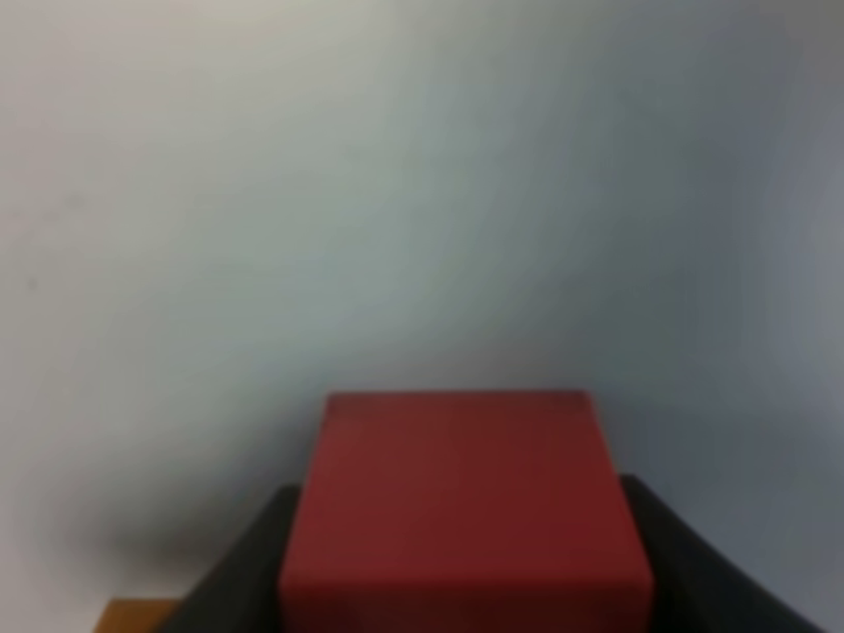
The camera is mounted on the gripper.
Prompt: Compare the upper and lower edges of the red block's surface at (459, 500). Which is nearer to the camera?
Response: The lower edge

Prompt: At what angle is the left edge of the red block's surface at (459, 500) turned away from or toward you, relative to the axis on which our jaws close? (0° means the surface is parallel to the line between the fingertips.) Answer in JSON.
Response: {"direction": "none", "degrees": 0}

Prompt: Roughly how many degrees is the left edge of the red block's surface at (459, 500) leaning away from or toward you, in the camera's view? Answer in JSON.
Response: {"direction": "toward", "degrees": 2}

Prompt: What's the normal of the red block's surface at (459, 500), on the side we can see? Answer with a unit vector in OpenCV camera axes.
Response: (0.00, -0.85, -0.52)

